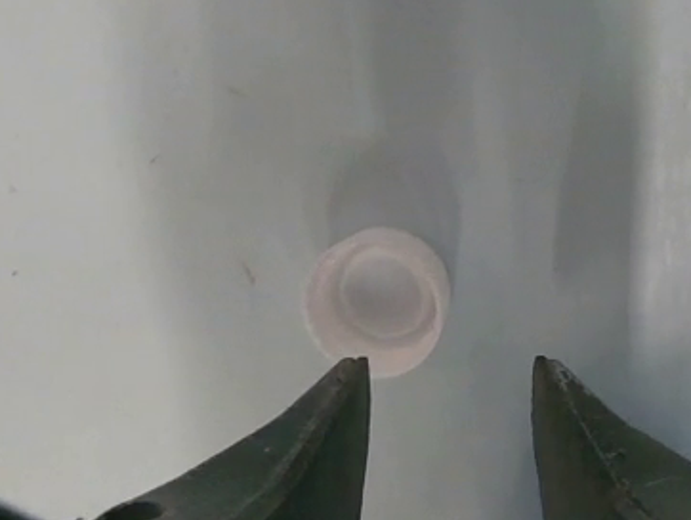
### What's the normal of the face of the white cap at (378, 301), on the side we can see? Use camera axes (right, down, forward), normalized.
x=-0.32, y=0.25, z=-0.91

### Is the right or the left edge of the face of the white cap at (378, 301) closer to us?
the right edge

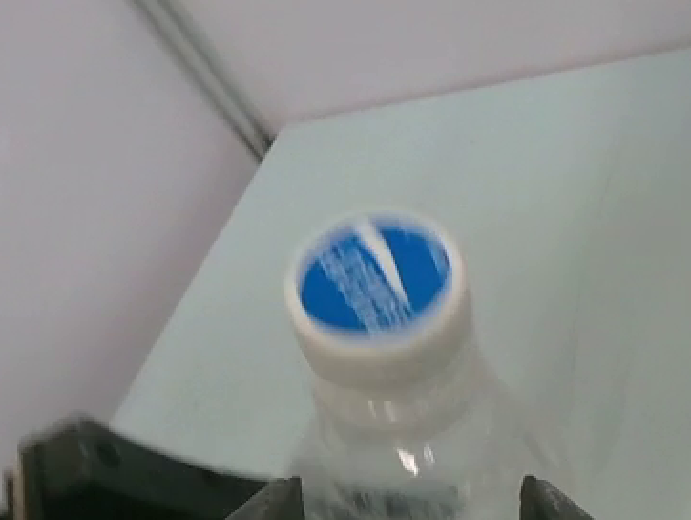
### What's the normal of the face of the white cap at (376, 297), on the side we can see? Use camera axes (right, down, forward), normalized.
x=-0.19, y=-0.54, z=-0.82

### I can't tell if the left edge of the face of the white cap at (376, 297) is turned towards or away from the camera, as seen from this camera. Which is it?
away from the camera

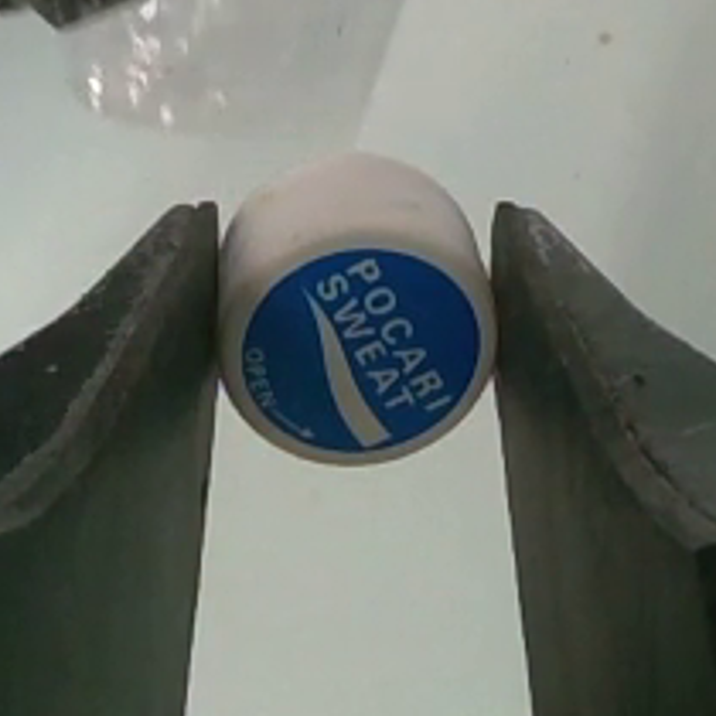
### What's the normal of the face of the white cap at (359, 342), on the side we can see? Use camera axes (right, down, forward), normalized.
x=0.05, y=0.44, z=-0.90

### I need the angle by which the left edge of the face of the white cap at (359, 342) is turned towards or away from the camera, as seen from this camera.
3 degrees towards the camera

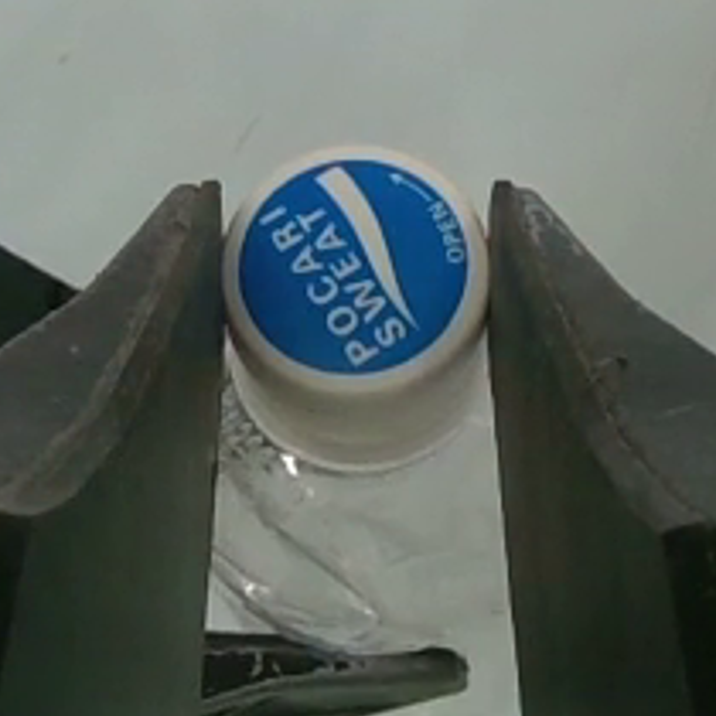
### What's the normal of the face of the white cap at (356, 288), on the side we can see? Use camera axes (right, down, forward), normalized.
x=0.00, y=-0.22, z=-0.98

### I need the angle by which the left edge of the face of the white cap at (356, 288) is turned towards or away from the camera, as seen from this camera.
0 degrees

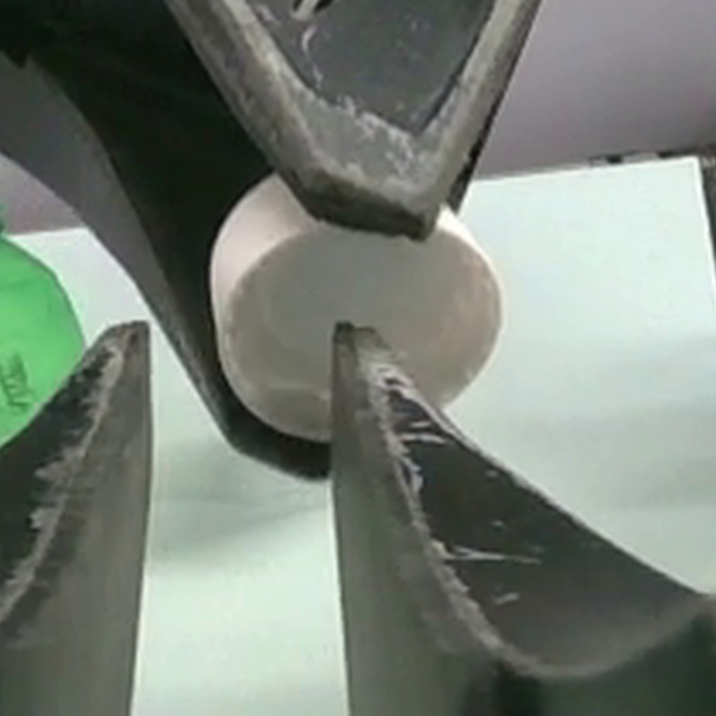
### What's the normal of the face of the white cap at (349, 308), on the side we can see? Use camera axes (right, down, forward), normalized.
x=0.25, y=0.55, z=-0.80

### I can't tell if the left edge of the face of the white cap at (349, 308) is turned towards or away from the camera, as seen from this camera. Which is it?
towards the camera

